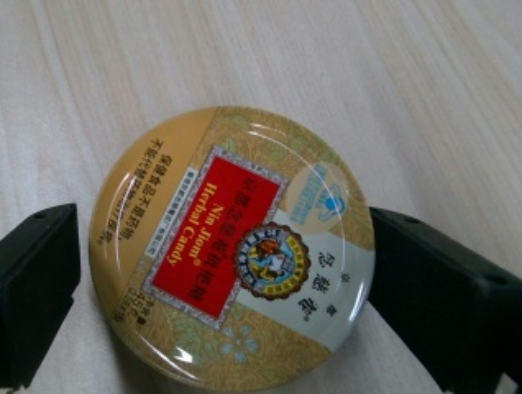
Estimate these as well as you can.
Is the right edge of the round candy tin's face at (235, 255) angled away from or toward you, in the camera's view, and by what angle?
6 deg away.
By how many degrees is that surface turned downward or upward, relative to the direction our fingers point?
28 deg up.
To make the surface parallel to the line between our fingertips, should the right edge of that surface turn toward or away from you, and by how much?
Turn it 3 deg away from me.
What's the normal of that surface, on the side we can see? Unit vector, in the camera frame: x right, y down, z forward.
x=0.17, y=-0.20, z=-0.97
